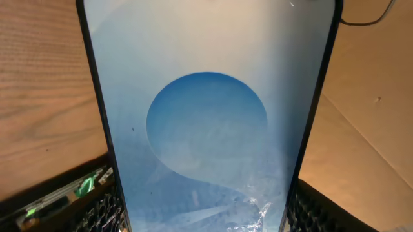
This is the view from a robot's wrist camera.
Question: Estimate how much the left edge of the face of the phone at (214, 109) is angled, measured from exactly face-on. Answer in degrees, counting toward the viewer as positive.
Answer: 4

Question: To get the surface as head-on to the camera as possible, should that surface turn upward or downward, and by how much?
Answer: turn it 21° upward

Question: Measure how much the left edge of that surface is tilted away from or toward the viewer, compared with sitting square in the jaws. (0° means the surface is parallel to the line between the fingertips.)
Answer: 2° toward the viewer

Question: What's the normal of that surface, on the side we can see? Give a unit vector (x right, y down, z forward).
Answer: x=0.03, y=0.38, z=-0.92

